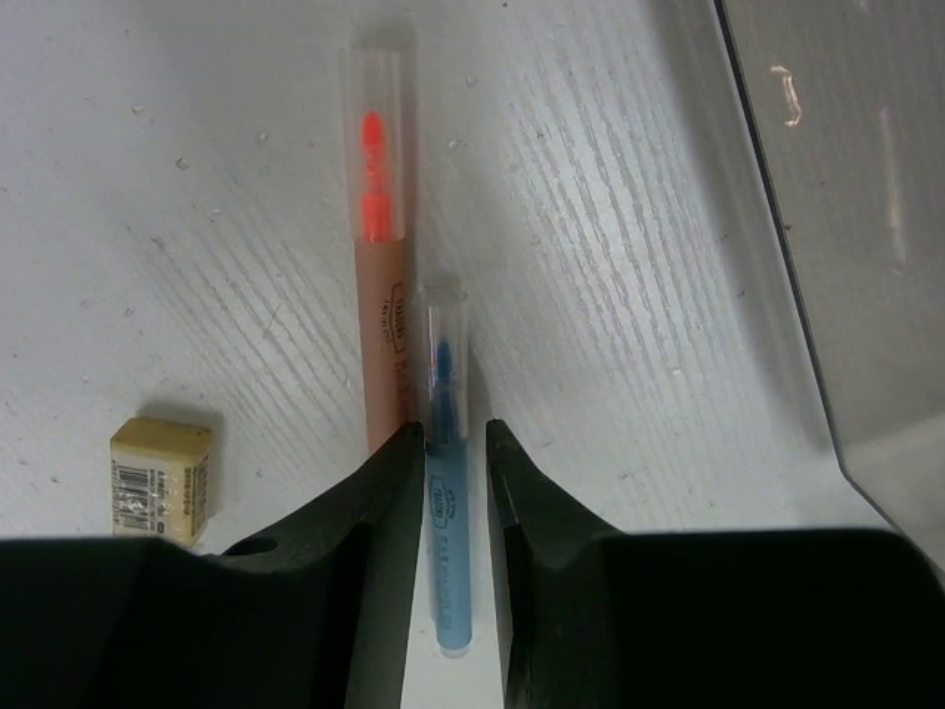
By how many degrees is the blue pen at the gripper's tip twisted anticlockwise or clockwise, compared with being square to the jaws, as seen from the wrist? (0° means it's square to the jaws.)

0 degrees

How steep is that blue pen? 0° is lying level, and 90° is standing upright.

4 degrees

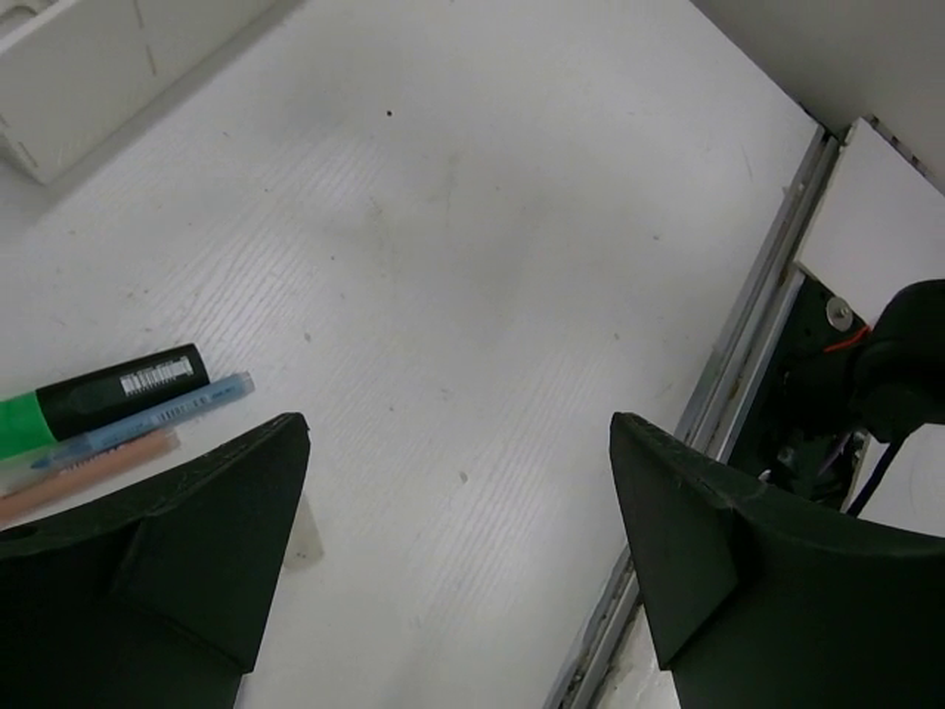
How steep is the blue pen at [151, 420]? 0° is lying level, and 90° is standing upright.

1 degree

